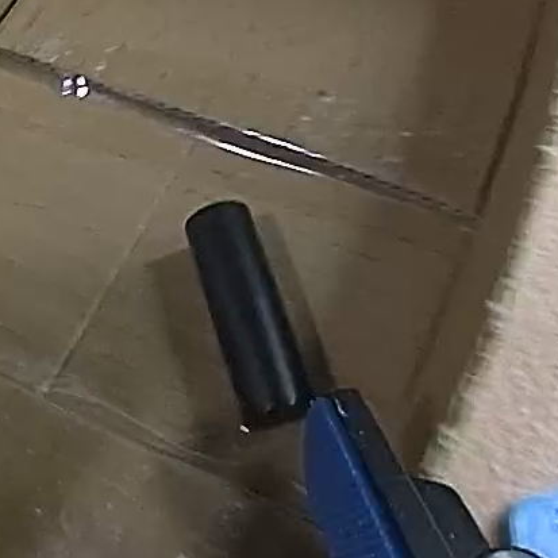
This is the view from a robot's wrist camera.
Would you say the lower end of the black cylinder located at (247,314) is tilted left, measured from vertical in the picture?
Nope.
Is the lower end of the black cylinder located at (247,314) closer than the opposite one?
Yep.
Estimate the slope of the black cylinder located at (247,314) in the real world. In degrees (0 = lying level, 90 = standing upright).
1 deg.
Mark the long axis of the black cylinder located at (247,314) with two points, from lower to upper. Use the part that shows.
(283,423) and (211,204)
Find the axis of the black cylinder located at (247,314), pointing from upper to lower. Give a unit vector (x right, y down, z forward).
(0.32, 0.88, -0.36)
